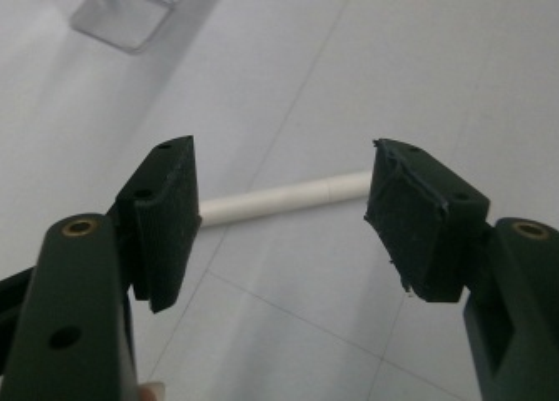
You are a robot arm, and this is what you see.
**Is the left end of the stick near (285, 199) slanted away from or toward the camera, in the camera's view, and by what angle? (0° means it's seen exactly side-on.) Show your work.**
Ends: left (199, 217); right (373, 181)
Axis, right to left (right, down, forward): x=-0.98, y=0.21, z=-0.08
Result: 6° toward

